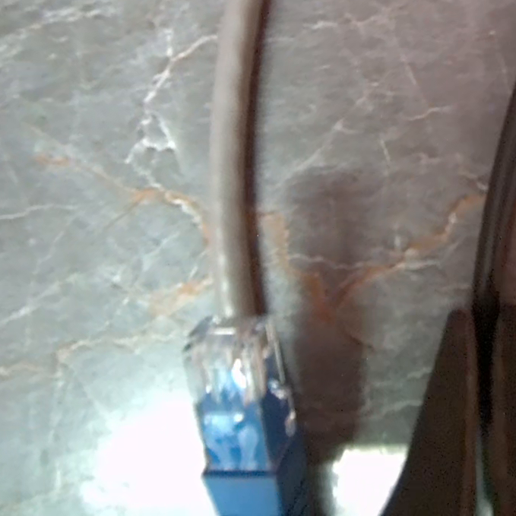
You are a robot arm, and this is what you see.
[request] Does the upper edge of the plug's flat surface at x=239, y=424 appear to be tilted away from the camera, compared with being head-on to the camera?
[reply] no
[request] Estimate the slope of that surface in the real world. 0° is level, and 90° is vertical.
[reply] 8°
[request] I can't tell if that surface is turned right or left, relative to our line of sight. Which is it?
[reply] left
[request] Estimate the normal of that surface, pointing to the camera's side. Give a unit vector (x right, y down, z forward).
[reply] (-0.44, 0.43, -0.79)
